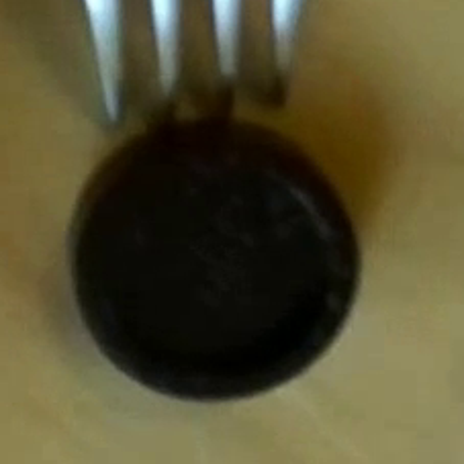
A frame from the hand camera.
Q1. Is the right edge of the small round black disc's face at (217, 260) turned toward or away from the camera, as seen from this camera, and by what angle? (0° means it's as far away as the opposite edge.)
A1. away by 6 deg

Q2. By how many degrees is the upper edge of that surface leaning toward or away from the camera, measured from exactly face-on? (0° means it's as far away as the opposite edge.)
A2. toward by 24 deg

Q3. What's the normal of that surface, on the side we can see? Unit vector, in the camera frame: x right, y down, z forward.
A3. x=0.11, y=0.39, z=-0.92

